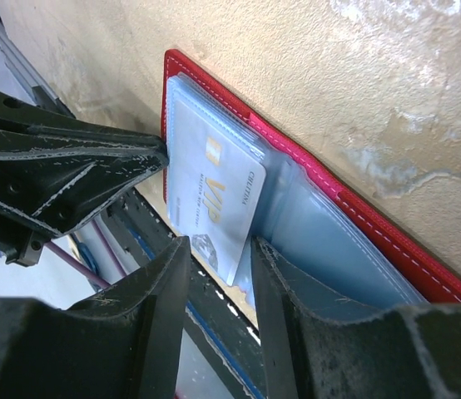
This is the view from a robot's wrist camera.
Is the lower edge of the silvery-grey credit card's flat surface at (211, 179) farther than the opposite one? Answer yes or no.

Yes

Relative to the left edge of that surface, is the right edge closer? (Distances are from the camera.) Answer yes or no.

Yes

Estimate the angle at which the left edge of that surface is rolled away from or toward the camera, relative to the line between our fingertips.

Away from the camera by 50 degrees

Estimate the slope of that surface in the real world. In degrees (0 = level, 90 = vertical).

1 degree

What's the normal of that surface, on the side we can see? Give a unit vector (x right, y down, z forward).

(-0.76, 0.39, -0.53)

